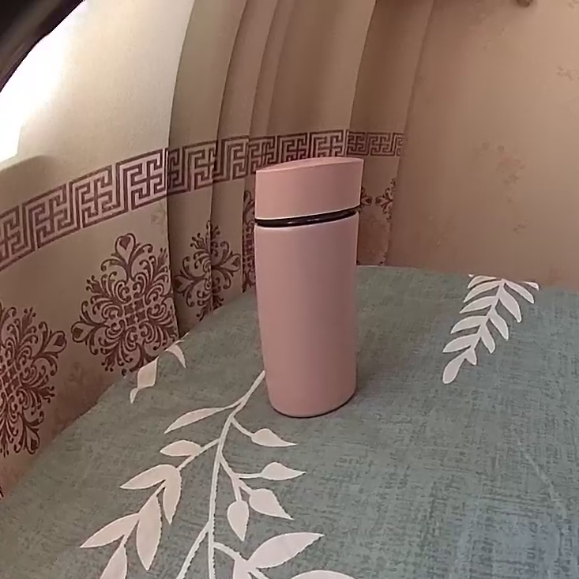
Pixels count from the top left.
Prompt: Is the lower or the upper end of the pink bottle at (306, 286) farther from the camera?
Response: lower

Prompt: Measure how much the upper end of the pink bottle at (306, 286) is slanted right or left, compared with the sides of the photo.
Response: left by 2°

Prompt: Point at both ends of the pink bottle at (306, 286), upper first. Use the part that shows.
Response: (307, 158) and (318, 415)

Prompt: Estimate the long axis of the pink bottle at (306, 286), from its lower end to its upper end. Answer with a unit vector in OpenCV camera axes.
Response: [-0.12, -0.94, -0.33]

